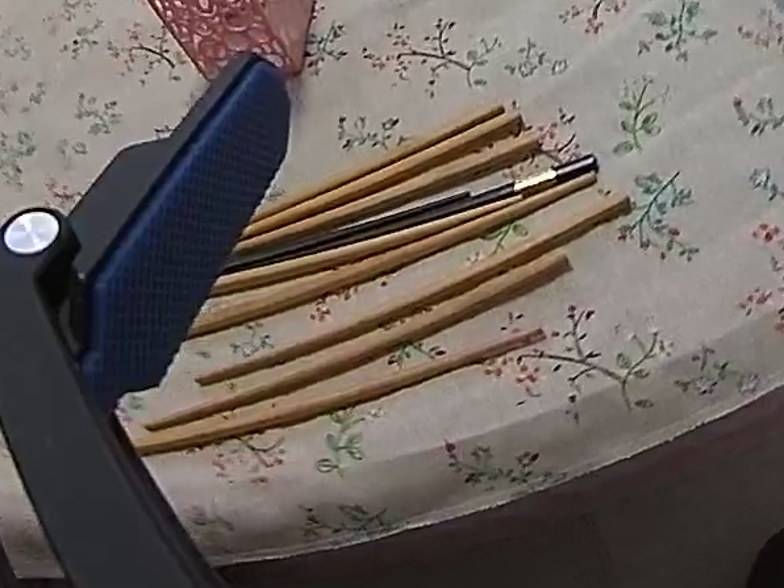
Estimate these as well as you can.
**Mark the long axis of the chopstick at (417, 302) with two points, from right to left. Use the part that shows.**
(629, 200) and (199, 383)

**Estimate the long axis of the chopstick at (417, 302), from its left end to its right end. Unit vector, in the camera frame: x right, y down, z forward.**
[0.88, -0.42, -0.22]

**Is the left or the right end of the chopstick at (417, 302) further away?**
left

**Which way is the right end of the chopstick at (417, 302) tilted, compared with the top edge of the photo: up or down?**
up

